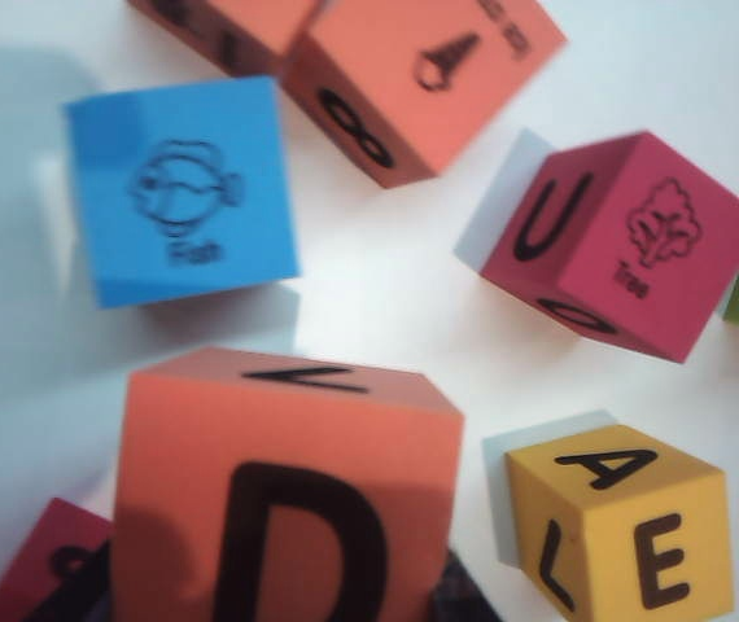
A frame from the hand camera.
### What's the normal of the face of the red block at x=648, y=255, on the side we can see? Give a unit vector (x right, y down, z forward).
x=0.25, y=0.13, z=-0.96

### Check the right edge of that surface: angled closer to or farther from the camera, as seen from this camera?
Farther.

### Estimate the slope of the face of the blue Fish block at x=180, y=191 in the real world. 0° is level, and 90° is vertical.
1 degree.

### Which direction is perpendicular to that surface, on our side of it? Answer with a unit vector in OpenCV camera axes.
x=0.24, y=0.13, z=-0.96

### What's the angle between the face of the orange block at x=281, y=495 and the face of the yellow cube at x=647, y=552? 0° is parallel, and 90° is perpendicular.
11 degrees.

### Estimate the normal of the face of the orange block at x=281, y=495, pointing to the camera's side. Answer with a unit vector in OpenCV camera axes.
x=0.09, y=0.04, z=-1.00

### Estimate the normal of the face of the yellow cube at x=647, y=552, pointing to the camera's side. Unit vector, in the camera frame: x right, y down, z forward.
x=0.26, y=0.13, z=-0.96

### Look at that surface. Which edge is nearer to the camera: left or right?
Left.

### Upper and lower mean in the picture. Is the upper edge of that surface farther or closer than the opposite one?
Closer.

